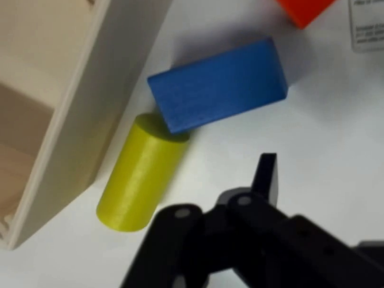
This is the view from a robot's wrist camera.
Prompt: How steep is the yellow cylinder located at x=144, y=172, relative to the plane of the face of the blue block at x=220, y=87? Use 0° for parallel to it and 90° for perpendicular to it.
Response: 1 degree.

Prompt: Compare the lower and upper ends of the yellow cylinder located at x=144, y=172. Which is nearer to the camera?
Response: The upper end.

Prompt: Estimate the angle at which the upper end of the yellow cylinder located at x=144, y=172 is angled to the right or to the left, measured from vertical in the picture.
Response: 23 degrees to the right.

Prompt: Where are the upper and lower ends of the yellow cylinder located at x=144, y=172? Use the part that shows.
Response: x=166, y=118 and x=119, y=231

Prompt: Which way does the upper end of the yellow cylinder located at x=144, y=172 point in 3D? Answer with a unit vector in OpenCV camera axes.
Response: [0.35, -0.84, -0.42]

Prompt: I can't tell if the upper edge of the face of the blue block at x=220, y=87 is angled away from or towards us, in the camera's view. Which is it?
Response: Towards us.

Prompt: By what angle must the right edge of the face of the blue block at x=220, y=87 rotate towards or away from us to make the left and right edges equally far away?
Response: Turn it 12 degrees away from us.

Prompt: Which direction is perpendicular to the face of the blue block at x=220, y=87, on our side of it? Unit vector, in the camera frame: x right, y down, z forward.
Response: [-0.27, 0.35, -0.90]

